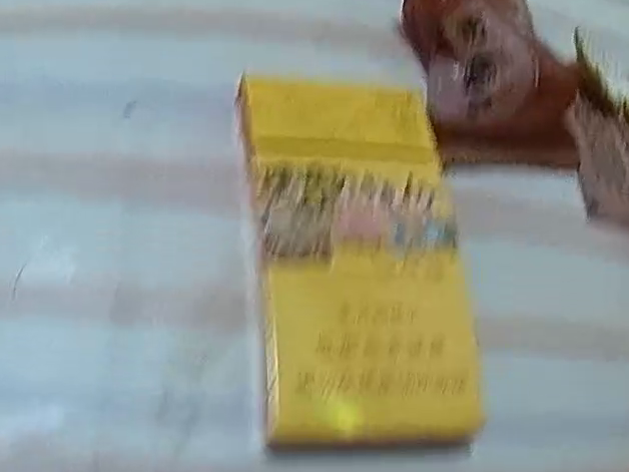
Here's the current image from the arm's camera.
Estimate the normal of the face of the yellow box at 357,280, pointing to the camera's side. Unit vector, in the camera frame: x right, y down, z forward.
x=0.22, y=-0.45, z=-0.87
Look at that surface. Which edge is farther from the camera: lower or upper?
The upper edge.
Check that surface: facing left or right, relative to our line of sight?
Right.
